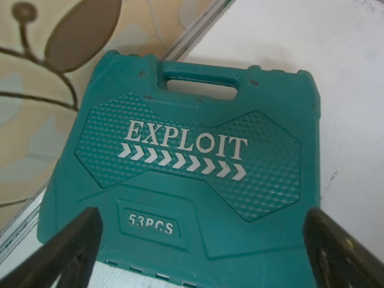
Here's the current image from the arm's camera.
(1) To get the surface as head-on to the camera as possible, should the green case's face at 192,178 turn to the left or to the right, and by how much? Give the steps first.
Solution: Normal (right, down, forward): x=-0.15, y=-0.19, z=-0.97
Result: Turn it 8 degrees right
